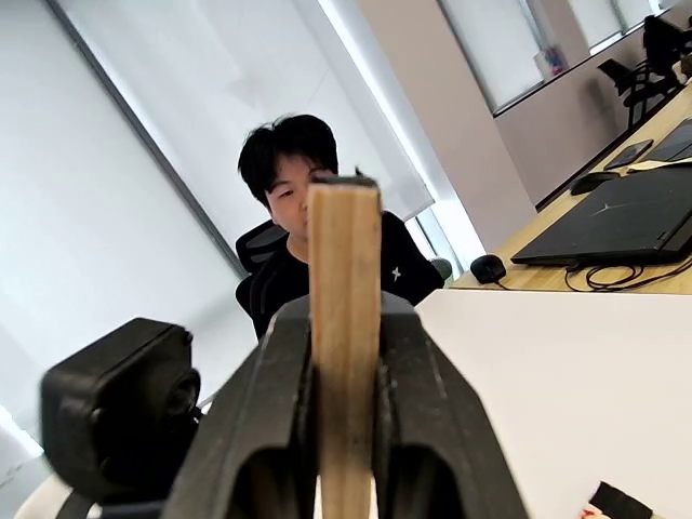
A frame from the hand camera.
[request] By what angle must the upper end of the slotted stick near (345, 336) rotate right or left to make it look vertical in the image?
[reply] Turn it left by 1°.
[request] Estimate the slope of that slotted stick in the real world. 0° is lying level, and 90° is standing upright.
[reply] 59°.
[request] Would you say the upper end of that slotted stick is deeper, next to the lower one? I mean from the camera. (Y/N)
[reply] N
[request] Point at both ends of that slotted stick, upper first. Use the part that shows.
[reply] (347, 184) and (343, 518)
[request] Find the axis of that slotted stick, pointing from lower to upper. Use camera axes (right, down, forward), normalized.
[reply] x=0.01, y=-0.98, z=-0.18
